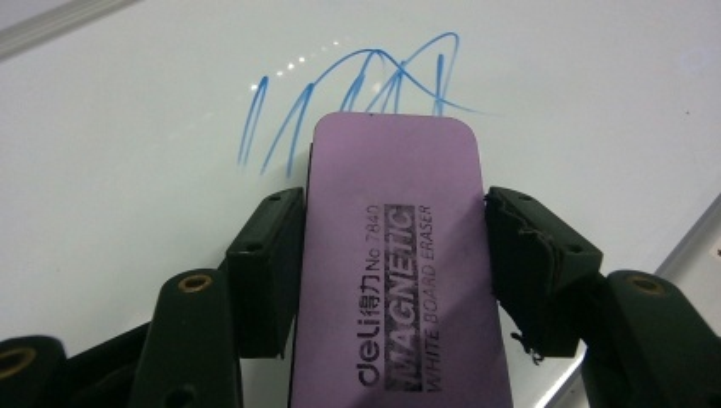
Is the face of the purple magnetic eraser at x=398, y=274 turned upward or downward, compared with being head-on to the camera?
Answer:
up
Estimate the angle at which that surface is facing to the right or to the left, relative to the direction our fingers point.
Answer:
4° right
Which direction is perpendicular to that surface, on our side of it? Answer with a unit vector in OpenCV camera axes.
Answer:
x=0.05, y=-0.44, z=-0.90
